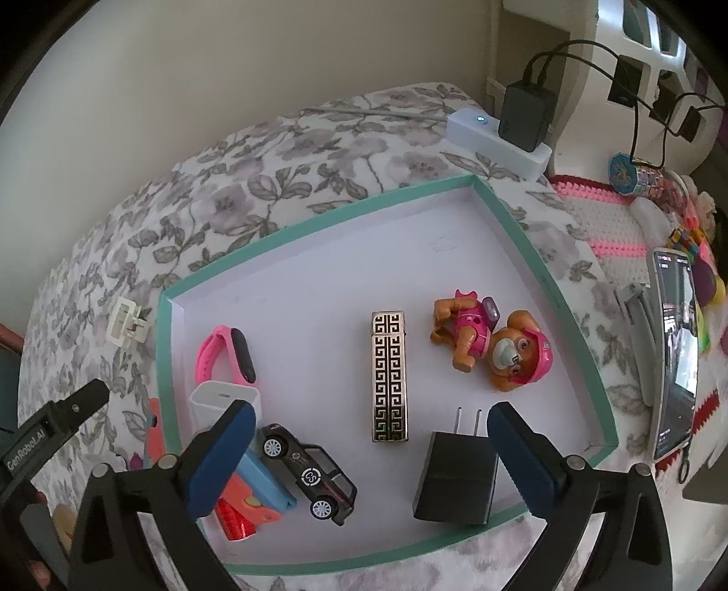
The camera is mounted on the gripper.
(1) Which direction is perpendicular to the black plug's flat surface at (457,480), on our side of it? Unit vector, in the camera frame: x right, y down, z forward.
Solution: x=-0.17, y=-0.49, z=-0.86
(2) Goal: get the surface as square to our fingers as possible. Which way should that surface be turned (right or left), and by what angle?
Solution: turn it right by 12 deg
